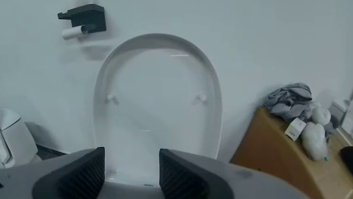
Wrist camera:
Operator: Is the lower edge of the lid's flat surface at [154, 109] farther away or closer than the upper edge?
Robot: Farther away.
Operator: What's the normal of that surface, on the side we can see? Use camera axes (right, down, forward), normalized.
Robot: x=0.13, y=0.32, z=-0.94
